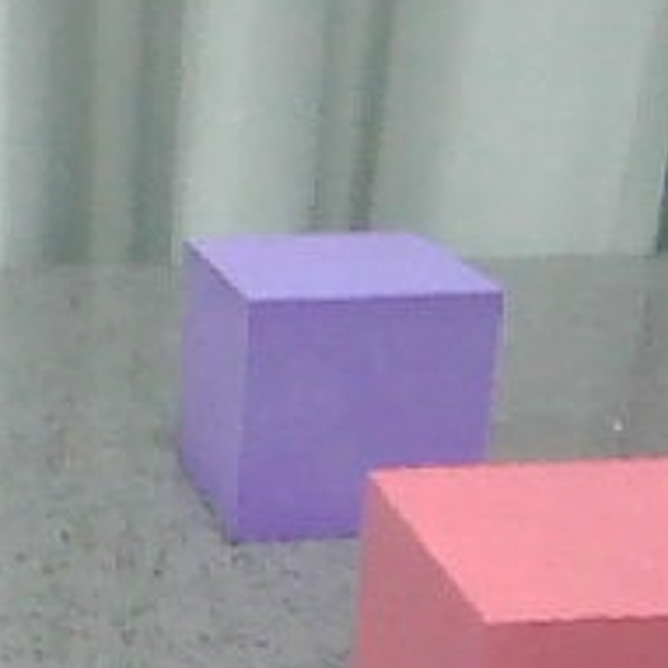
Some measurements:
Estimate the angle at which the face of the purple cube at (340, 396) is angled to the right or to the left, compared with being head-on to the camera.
To the right by 19°
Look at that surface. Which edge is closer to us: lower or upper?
The upper edge
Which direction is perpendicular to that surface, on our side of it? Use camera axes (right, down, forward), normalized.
[0.30, 0.27, -0.91]
